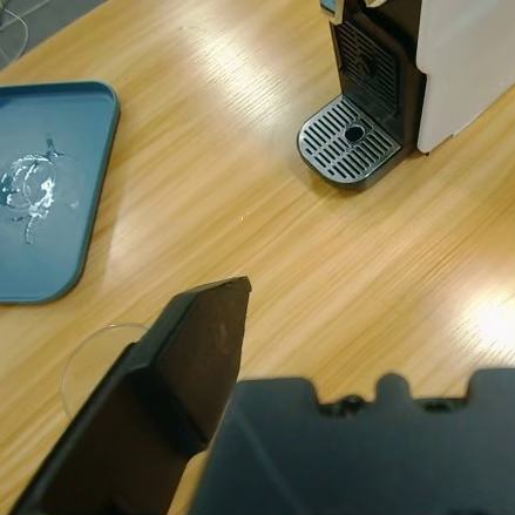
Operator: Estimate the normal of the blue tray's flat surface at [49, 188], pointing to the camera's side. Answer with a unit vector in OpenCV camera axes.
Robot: [-0.30, -0.35, -0.89]
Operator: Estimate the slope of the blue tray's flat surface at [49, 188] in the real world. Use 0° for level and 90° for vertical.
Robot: 0 deg
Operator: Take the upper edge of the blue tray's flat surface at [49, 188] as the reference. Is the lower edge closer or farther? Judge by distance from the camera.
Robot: closer
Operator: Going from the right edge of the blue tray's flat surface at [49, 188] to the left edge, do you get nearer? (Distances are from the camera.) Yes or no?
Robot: no
